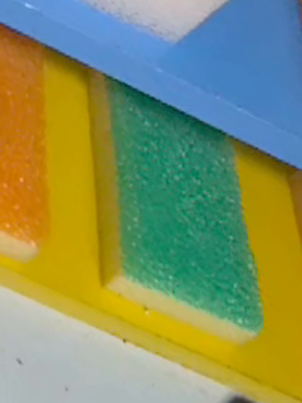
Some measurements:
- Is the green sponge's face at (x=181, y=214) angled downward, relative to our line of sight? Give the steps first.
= Normal (right, down, forward): [0.60, -0.44, -0.67]
Result: no
